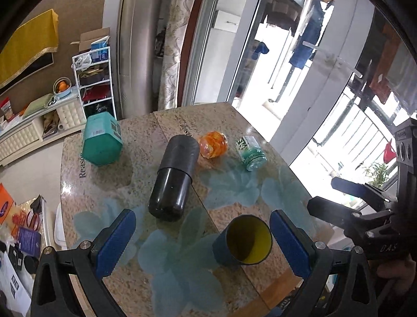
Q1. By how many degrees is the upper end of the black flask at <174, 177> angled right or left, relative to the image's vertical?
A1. Right by 14°.

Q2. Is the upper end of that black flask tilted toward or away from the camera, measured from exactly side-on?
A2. Away.

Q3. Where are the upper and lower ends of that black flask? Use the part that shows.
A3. <185, 135> and <164, 220>

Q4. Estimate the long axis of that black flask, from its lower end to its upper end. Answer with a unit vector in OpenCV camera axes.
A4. (0.12, -0.82, 0.56)

